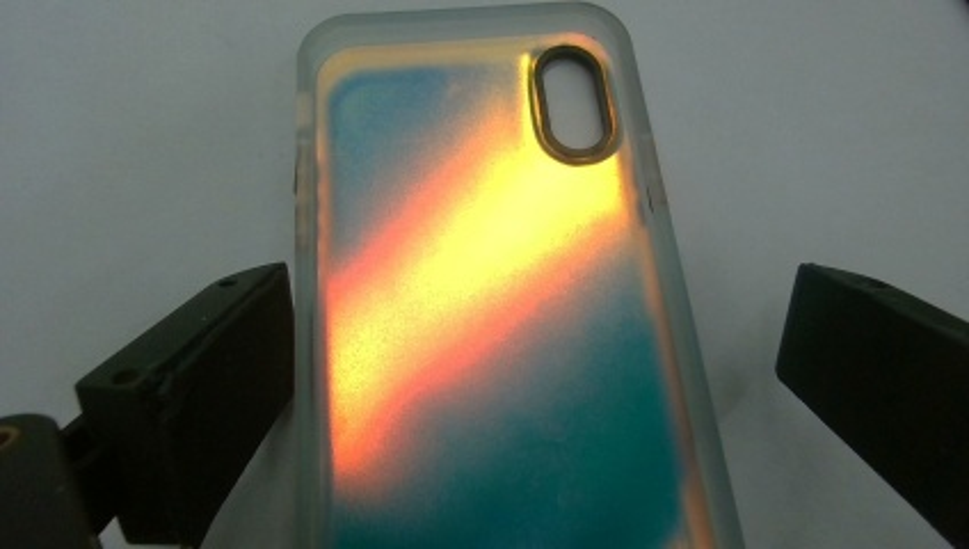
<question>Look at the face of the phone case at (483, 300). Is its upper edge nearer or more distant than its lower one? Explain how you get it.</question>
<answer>Normal (right, down, forward): (0.05, -0.29, -0.96)
Result: More distant.</answer>
